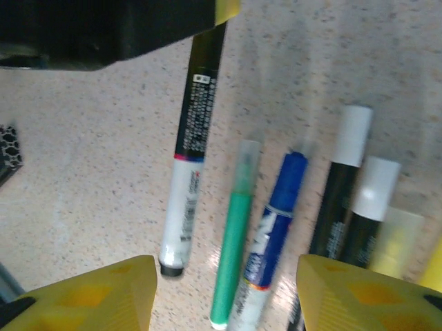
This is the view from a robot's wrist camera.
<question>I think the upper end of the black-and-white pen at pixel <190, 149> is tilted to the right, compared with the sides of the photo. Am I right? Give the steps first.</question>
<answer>Ends: upper <211, 17>; lower <170, 276>
Result: Yes.</answer>
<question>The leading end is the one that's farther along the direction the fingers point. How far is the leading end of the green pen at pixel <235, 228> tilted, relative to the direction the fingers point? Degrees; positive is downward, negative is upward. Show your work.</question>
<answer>Ends: upper <251, 140>; lower <217, 329>
Axis, lower to upper (right, down, forward): x=0.17, y=-0.98, z=-0.08
Fingers: x=0.01, y=-0.43, z=0.90
Result: -69</answer>
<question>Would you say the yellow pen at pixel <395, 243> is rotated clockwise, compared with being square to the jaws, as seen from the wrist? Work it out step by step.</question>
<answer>Ends: upper <406, 211>; lower <382, 275>
Axis, lower to upper (right, down, forward): x=0.23, y=-0.96, z=-0.17
Fingers: x=0.01, y=-0.43, z=0.90
Result: Yes.</answer>
